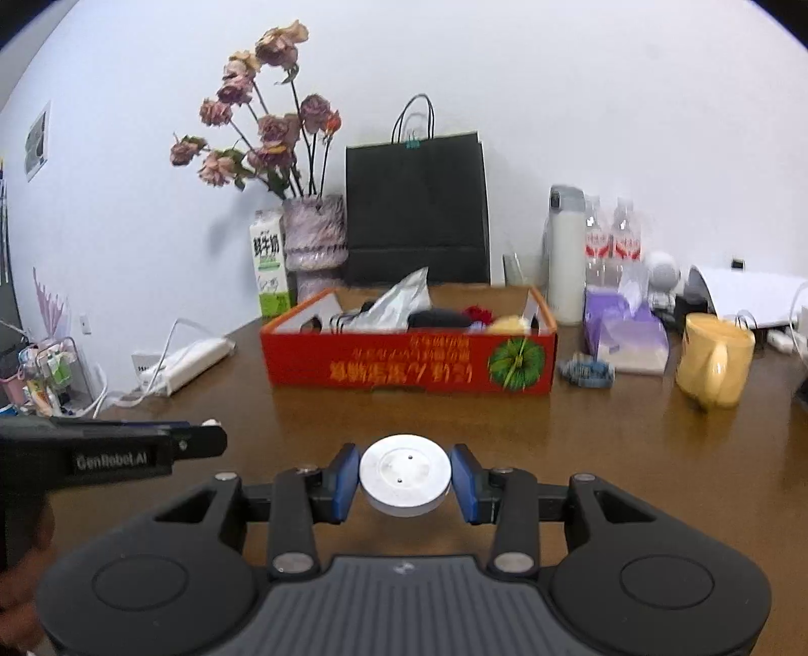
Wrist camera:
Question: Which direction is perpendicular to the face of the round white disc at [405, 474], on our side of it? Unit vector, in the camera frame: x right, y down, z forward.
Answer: x=-0.05, y=-0.79, z=-0.61

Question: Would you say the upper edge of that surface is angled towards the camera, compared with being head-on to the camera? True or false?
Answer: false

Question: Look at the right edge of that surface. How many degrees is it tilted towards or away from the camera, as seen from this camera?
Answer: 3 degrees towards

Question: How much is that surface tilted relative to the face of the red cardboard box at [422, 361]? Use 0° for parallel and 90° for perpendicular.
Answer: 75 degrees

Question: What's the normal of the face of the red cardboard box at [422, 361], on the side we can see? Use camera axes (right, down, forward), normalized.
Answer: x=-0.19, y=0.38, z=-0.91

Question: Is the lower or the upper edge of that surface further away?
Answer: lower

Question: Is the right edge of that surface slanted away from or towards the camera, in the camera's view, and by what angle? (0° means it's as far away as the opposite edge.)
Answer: 9 degrees towards

